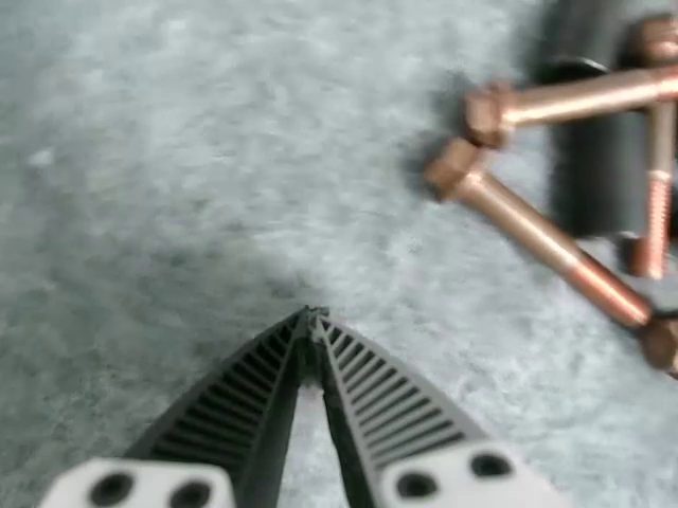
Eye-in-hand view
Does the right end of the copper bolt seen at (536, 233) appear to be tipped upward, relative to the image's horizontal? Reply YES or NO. NO
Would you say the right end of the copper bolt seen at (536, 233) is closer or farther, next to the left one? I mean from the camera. Farther.
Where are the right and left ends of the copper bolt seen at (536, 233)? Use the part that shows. (646, 323) and (440, 154)
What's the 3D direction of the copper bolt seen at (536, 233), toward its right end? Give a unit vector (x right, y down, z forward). x=0.79, y=0.61, z=0.10
